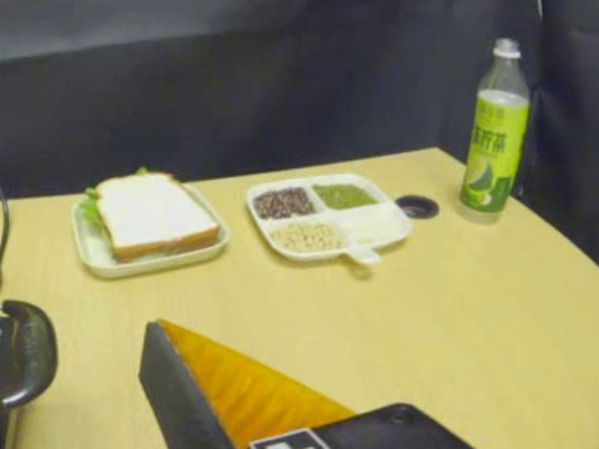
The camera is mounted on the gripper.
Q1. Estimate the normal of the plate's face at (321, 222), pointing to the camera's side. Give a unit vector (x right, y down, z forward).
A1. [0.04, -0.84, -0.54]

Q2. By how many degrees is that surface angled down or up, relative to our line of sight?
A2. Up by 58 deg

